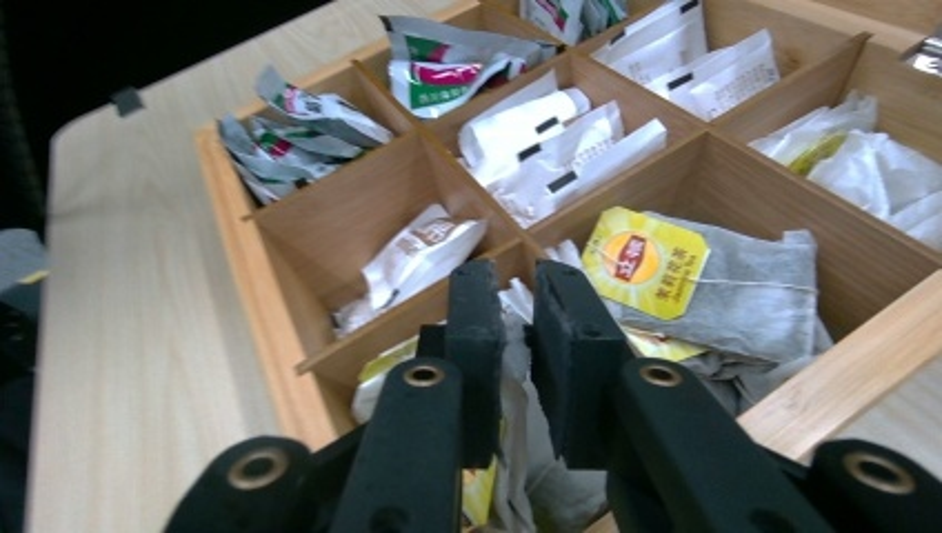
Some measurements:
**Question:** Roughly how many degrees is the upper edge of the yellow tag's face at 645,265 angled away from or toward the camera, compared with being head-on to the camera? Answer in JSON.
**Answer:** {"direction": "away", "degrees": 19}

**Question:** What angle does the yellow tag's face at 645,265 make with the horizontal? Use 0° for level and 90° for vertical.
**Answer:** 18 deg

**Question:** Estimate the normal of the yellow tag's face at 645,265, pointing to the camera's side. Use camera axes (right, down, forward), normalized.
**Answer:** (-0.20, -0.32, -0.93)

